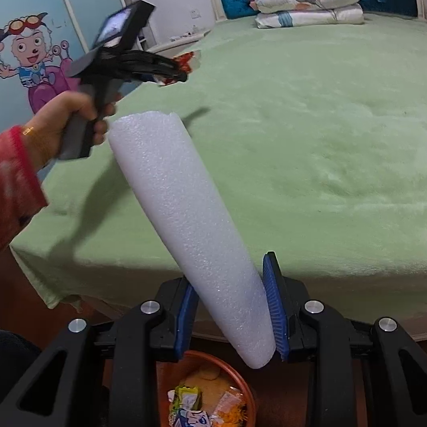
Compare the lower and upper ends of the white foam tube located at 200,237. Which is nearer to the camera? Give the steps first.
Ends: upper 139,108; lower 271,361
Axis, lower to upper (right, down, forward): x=-0.44, y=-0.88, z=-0.17
Result: The upper end
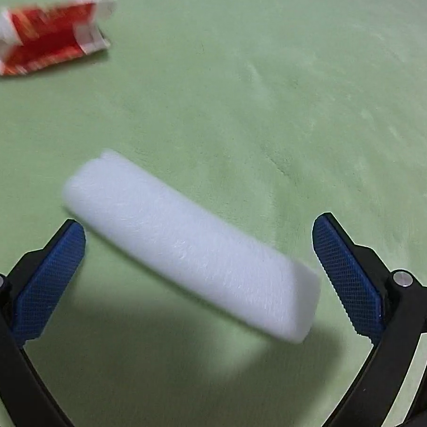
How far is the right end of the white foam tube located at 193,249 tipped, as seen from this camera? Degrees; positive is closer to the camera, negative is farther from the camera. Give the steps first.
Ends: right 318,315; left 76,168
Axis, left to right (right, down, forward): x=0.85, y=0.52, z=0.02
Result: -2
